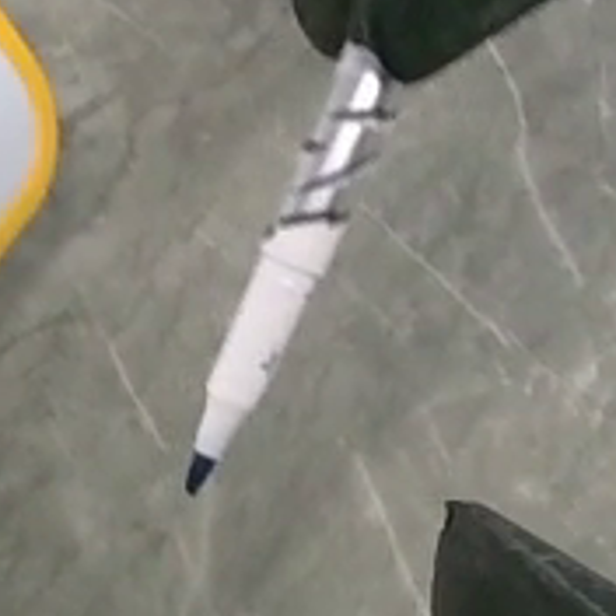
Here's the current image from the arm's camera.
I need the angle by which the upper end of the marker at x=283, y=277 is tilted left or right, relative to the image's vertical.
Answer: Right by 24°.
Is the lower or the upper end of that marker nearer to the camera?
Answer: Upper.
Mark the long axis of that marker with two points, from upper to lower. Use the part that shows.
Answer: x=380, y=56 and x=189, y=492
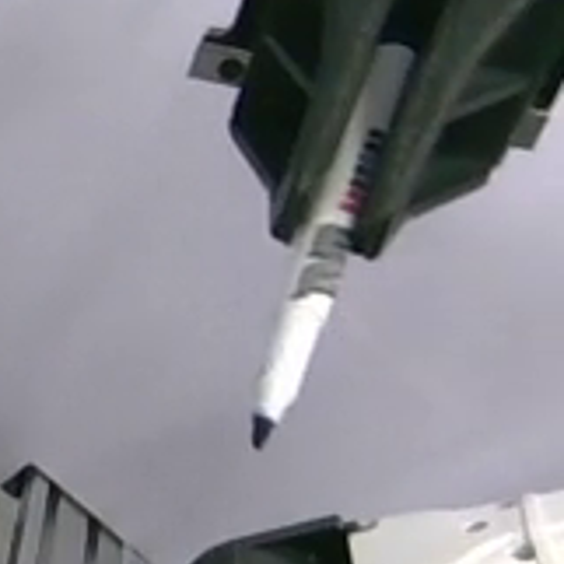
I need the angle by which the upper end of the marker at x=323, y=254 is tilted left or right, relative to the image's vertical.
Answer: Right by 18°.
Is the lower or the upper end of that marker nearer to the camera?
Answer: Lower.
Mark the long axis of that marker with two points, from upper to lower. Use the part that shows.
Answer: x=392, y=46 and x=259, y=448
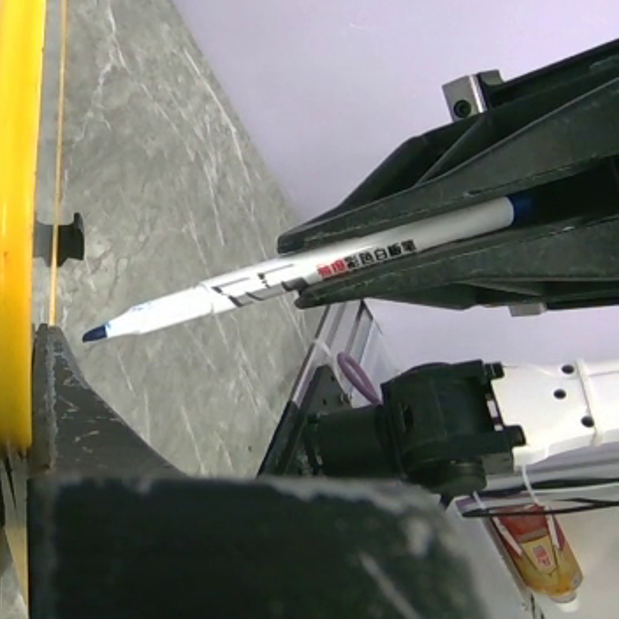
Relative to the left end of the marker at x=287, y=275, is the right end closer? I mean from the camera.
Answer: No.
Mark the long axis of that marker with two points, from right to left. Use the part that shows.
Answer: x=531, y=204 and x=82, y=335
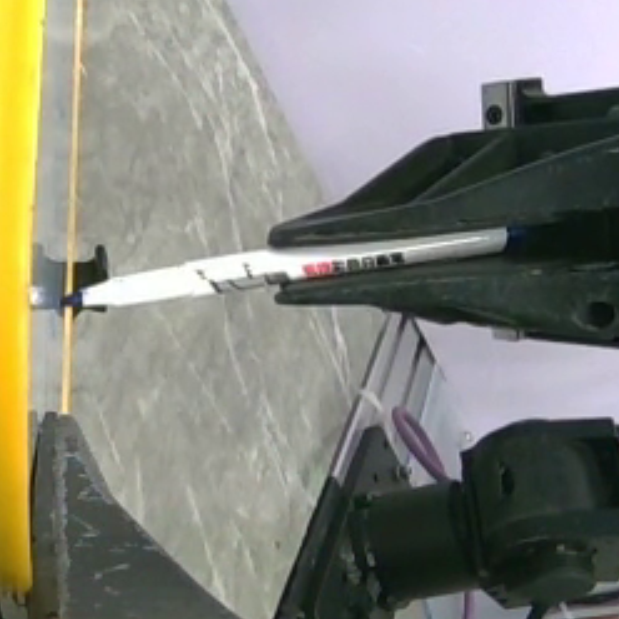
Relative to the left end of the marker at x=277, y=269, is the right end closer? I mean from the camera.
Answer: No.
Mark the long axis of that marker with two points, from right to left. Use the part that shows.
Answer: x=511, y=237 and x=62, y=298
